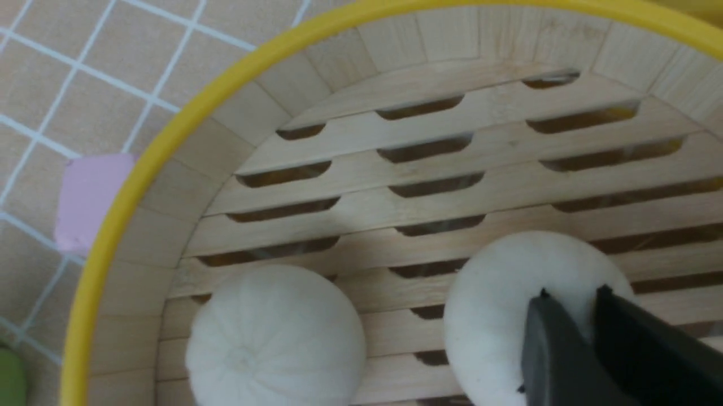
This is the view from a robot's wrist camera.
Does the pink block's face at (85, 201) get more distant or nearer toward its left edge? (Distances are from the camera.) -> More distant
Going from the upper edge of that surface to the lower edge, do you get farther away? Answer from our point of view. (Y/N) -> N
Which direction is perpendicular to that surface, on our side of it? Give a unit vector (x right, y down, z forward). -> [-0.27, -0.30, -0.92]
